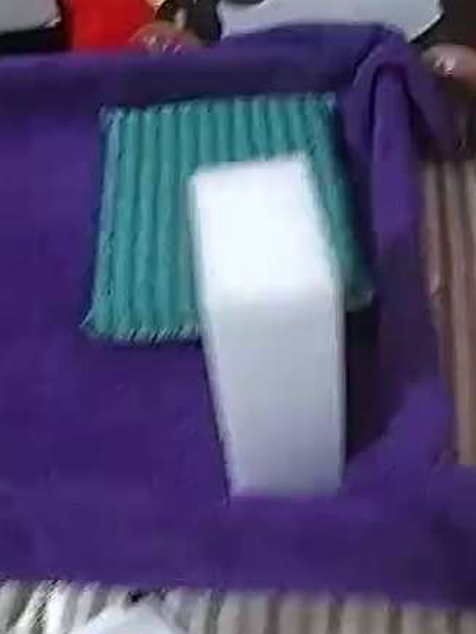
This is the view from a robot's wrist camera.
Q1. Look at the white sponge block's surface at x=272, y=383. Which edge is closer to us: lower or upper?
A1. upper

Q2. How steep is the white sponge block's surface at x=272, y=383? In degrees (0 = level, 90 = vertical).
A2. 86 degrees

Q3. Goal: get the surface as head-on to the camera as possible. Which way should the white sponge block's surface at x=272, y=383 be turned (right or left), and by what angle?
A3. turn it left by 3 degrees

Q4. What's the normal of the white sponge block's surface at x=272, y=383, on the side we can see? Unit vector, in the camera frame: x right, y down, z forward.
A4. x=0.01, y=0.71, z=-0.70

